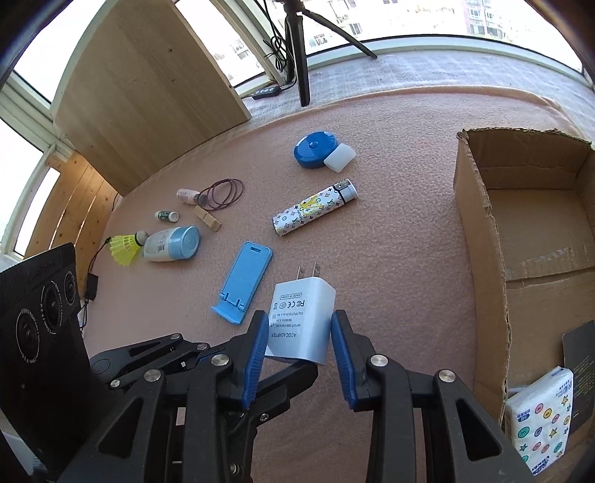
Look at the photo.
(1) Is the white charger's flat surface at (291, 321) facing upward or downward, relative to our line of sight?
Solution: Upward
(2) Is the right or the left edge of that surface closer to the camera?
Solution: The right edge
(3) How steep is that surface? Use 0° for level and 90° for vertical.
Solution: 20°
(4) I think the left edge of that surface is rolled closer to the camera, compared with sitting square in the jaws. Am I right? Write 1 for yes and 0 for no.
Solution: 0
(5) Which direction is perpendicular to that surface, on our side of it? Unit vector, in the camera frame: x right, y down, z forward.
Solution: x=-0.62, y=-0.56, z=-0.55
